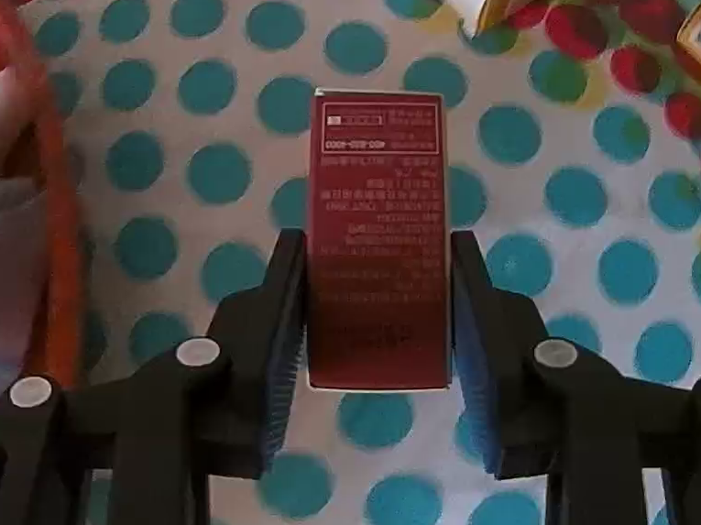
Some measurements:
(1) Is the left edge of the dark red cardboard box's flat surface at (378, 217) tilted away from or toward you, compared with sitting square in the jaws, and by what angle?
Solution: Away by 1 degree.
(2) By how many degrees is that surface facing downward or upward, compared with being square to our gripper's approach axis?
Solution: Up by 33 degrees.
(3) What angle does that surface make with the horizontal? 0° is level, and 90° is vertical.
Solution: 8 degrees.
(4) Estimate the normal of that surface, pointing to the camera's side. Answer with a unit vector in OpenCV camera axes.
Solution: x=-0.04, y=-0.02, z=-1.00
